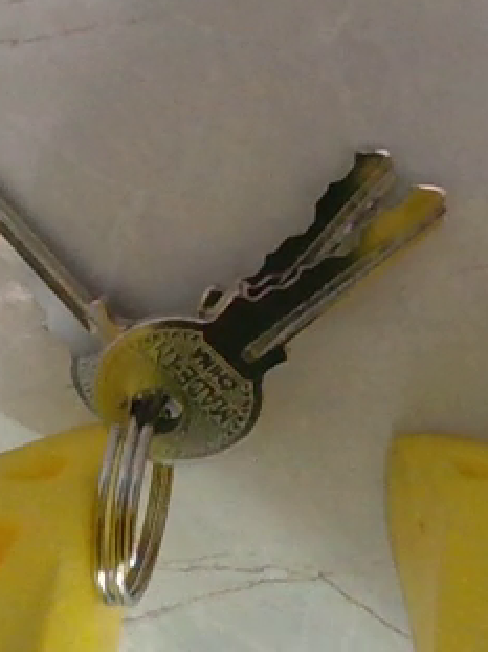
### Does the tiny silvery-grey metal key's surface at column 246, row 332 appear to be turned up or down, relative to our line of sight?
down

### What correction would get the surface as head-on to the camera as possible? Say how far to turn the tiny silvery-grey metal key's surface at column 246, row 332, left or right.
turn it 1° right

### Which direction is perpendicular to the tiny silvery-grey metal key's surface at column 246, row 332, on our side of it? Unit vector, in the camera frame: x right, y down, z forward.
x=-0.02, y=0.51, z=-0.86

